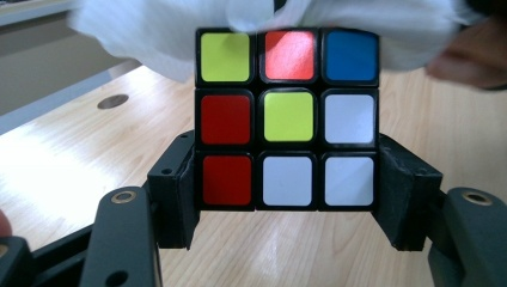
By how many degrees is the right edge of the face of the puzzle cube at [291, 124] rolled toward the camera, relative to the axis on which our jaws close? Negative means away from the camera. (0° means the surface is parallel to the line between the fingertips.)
2
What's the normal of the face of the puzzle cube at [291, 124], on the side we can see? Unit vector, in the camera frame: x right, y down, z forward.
[-0.03, 0.07, -1.00]
